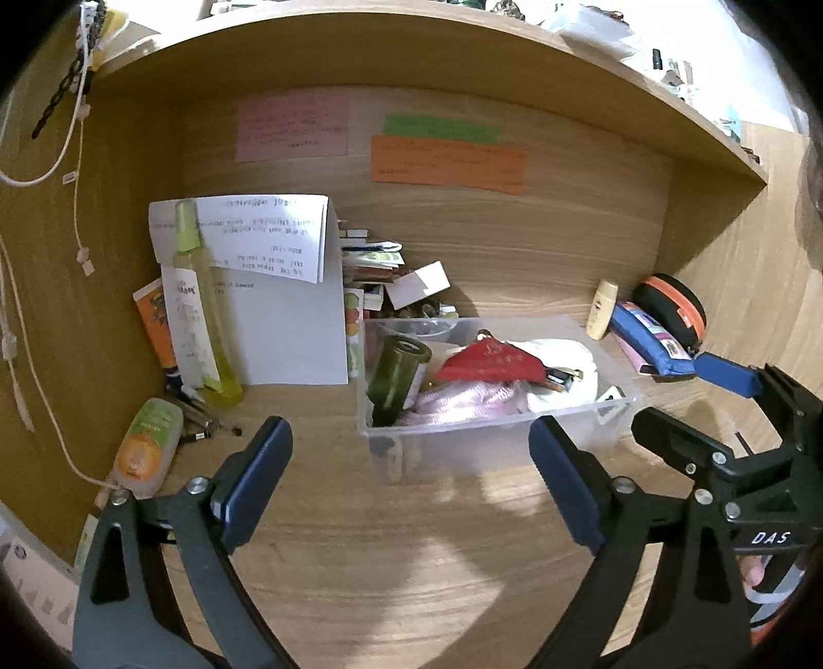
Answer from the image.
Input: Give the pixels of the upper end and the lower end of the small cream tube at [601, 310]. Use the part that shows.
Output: [609, 281] and [592, 339]
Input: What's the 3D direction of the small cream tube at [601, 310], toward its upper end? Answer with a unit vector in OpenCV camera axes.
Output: (0.03, -0.86, -0.50)
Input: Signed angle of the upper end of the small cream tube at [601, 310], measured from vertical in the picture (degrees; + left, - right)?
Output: -17
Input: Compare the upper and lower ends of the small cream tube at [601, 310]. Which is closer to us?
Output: the upper end
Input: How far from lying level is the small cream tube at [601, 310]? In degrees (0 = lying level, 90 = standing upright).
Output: 89 deg
